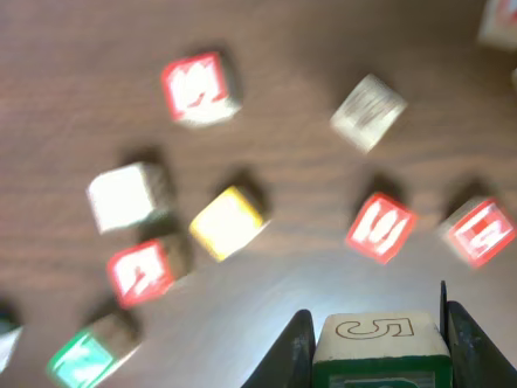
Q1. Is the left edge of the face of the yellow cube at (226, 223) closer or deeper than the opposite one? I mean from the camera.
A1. Deeper

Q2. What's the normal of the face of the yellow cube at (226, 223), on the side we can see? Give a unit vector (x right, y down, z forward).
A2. (-0.22, 0.02, -0.98)

